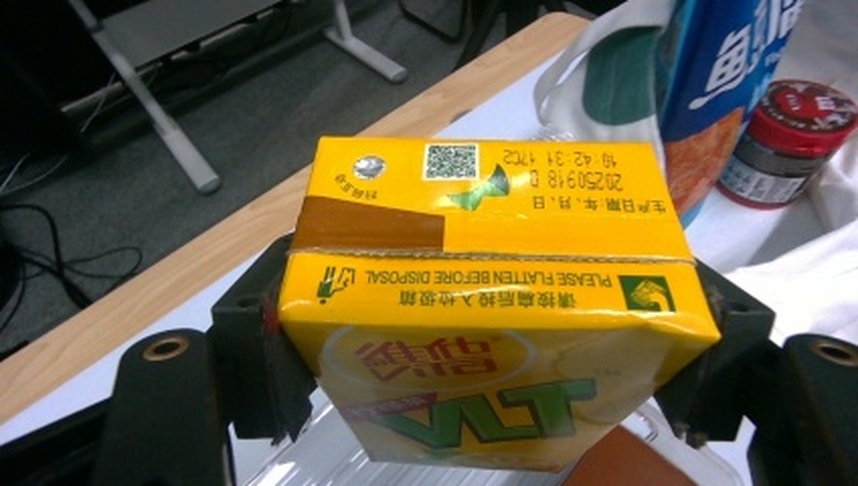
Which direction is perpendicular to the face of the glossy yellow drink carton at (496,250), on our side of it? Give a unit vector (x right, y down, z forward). (-0.03, -0.54, -0.84)
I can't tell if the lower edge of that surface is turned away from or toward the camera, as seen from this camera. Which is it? Toward.
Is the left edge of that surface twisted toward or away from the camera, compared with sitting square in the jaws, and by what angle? 2 degrees away.
